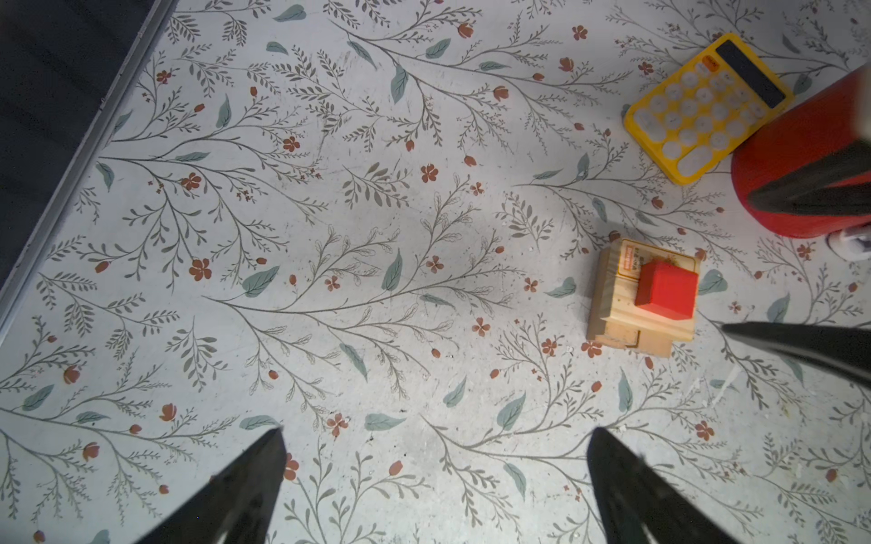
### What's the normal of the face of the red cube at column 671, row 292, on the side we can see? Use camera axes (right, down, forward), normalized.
[0.03, -0.19, -0.98]

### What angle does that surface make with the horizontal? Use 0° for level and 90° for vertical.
0°.

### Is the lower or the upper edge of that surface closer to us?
The lower edge.

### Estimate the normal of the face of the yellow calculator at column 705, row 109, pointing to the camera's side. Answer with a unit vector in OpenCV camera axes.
[-0.02, -0.17, -0.99]

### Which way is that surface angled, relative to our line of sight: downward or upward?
Upward.

